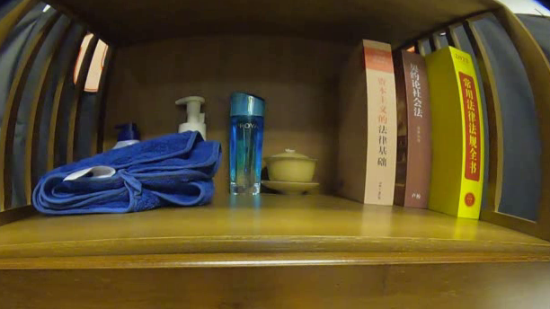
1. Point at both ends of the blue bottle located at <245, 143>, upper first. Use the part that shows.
<246, 91> and <245, 195>
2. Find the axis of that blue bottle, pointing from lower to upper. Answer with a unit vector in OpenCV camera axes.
[0.02, -1.00, 0.01]
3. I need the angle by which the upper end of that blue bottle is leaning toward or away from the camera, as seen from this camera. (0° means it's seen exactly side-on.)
3 deg away from the camera.
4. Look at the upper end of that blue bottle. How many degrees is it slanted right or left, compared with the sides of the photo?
1 deg right.
